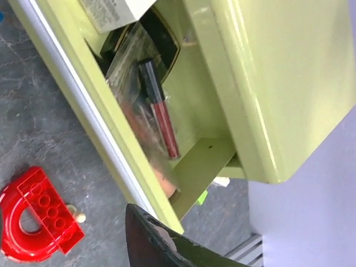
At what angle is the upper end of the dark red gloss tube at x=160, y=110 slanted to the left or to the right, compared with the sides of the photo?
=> 18 degrees to the left
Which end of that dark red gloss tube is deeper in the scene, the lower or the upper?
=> the lower end
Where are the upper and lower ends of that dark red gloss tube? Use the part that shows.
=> x=144, y=60 and x=175, y=158
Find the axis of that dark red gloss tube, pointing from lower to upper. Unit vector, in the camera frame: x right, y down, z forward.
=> (-0.24, -0.82, -0.52)
